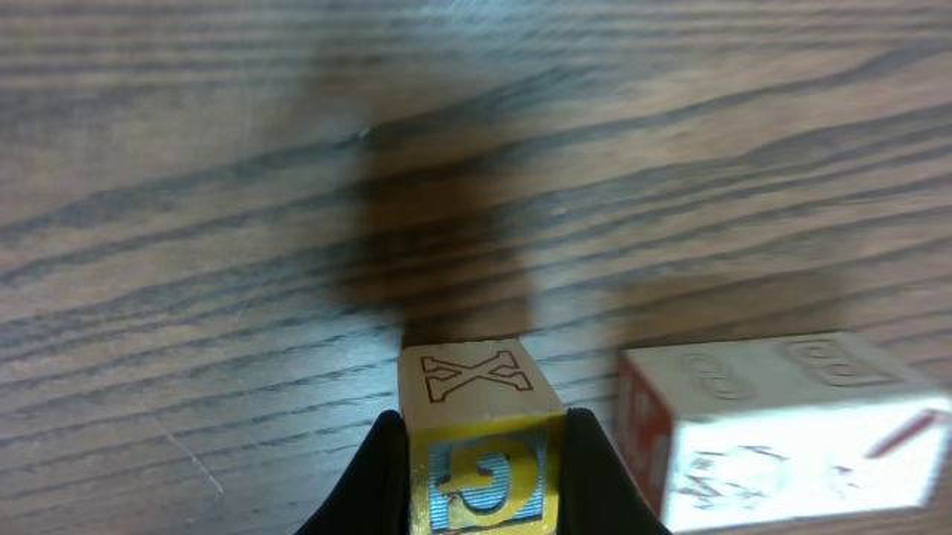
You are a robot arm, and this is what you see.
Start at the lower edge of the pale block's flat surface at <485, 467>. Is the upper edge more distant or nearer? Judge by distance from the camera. nearer
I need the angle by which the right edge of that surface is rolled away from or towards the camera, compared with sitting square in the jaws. away from the camera by 8 degrees
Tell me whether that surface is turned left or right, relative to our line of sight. right
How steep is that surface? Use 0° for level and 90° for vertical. 11 degrees
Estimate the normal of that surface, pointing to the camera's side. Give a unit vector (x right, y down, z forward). (0.13, 0.16, -0.98)
